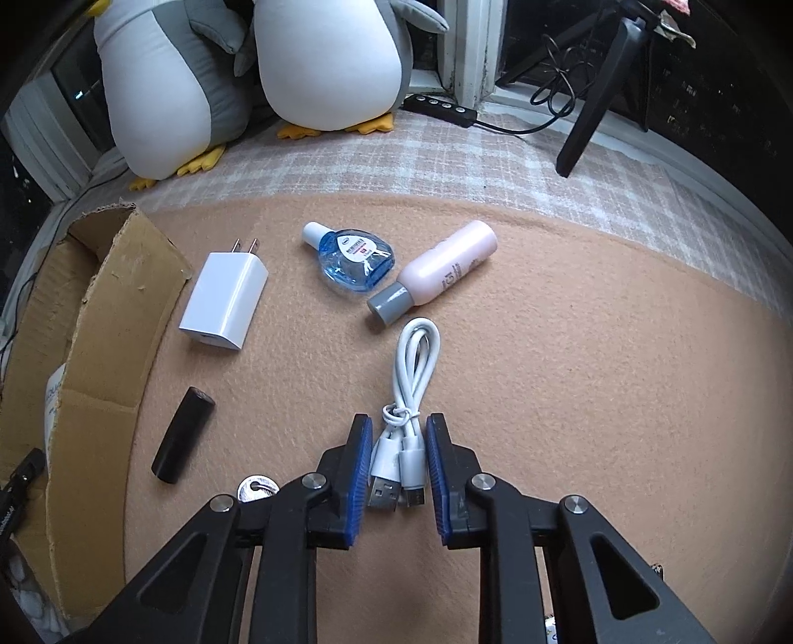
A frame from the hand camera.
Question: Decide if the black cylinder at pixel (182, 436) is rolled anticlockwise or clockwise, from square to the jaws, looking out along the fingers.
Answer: Clockwise.

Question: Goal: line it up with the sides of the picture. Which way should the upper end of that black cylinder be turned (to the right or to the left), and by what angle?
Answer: Turn it left by 23°.

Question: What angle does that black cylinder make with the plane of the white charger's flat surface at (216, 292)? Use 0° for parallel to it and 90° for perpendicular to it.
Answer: 1°.

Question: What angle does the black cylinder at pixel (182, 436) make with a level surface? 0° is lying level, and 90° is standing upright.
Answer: 2°.

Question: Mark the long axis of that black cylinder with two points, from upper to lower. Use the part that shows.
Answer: (203, 392) and (164, 482)

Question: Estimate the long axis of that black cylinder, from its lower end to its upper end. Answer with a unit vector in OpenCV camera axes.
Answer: (0.45, -0.83, 0.32)

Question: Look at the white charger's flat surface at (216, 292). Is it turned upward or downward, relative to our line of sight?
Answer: Up.

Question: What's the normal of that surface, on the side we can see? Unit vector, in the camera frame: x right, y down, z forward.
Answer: (-0.02, -0.39, -0.92)

